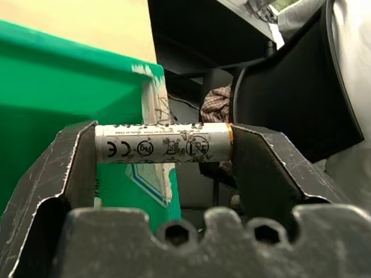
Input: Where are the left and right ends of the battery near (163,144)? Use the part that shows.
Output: (94,145) and (233,142)
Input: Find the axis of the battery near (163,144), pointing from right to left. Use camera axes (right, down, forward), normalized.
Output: [-0.97, 0.03, -0.24]
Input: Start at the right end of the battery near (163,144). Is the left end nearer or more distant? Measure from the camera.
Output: Nearer
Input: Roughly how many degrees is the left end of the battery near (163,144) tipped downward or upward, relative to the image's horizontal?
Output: Downward by 1°
